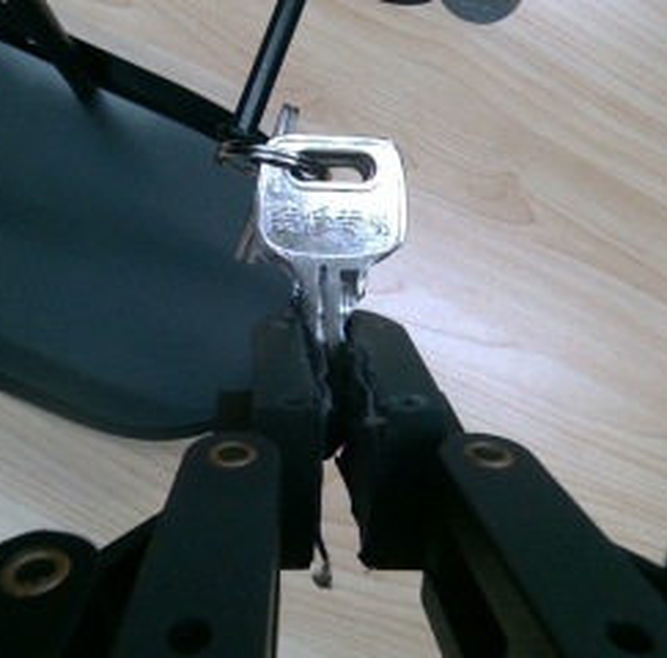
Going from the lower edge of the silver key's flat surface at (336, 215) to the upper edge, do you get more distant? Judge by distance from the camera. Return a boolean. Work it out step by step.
Normal (right, down, forward): (0.10, -0.12, -0.99)
Result: True
